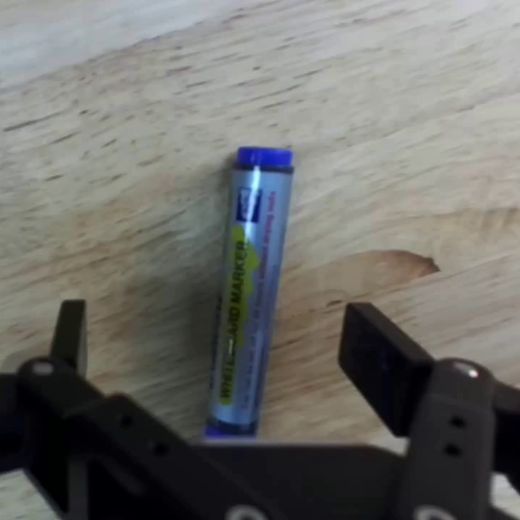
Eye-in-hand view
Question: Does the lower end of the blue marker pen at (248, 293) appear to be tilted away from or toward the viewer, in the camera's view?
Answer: Away.

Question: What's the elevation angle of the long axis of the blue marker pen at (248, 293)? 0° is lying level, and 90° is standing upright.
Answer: 1°.

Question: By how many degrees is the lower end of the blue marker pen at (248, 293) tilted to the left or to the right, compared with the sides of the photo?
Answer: 7° left.

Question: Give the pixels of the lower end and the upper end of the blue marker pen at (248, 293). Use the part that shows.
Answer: (231, 440) and (264, 147)

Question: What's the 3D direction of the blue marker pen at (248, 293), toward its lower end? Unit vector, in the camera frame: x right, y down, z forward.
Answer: [-0.11, 0.97, 0.21]

